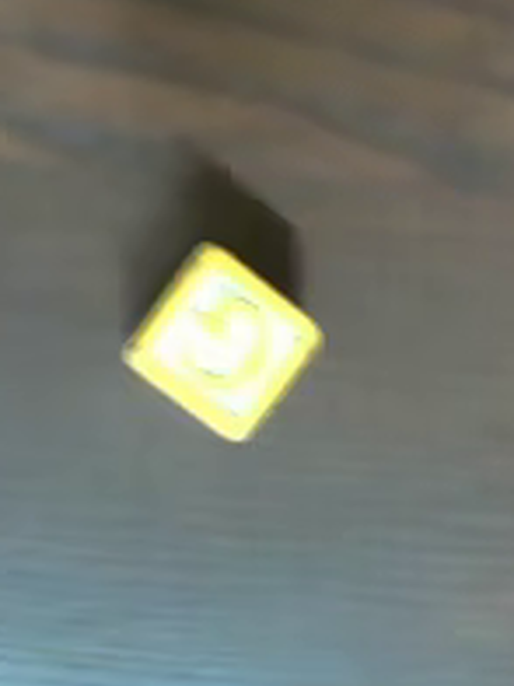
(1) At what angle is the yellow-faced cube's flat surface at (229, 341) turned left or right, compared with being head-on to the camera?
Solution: 4 deg right
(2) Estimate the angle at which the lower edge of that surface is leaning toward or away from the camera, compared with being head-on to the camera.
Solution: 2 deg away from the camera
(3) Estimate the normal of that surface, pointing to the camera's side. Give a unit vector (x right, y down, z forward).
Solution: x=0.09, y=0.04, z=-1.00
